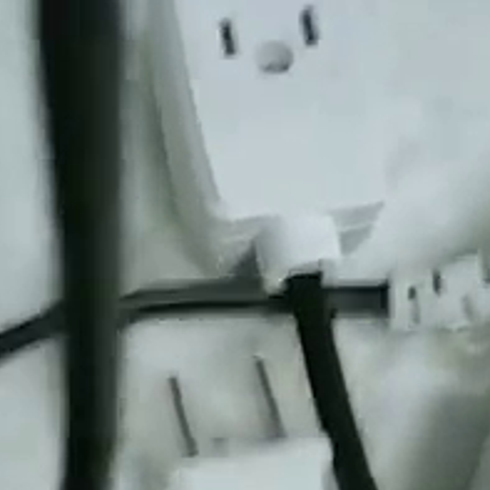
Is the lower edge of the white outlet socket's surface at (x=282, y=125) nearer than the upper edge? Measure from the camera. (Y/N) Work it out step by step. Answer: Normal (right, down, forward): x=0.22, y=-0.47, z=-0.86
Result: Y
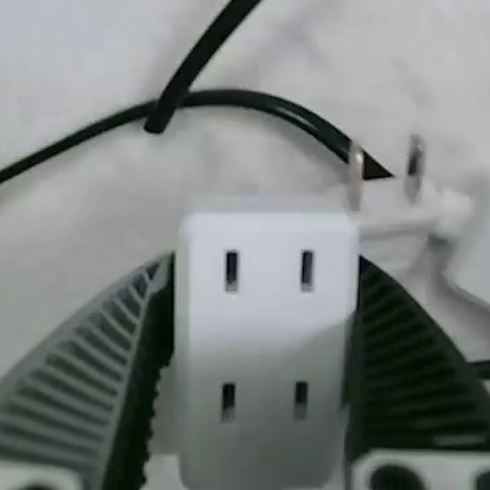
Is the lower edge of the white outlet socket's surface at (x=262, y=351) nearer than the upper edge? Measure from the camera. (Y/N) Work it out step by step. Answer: Normal (right, down, forward): x=0.02, y=0.26, z=-0.97
Result: N
